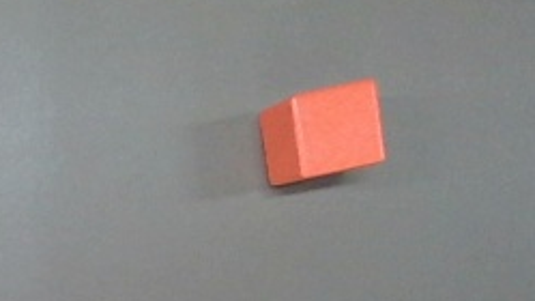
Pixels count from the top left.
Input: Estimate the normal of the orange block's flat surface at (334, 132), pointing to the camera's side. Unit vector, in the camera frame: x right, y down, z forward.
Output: (0.38, -0.13, -0.92)
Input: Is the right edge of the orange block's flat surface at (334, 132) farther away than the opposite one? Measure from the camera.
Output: yes
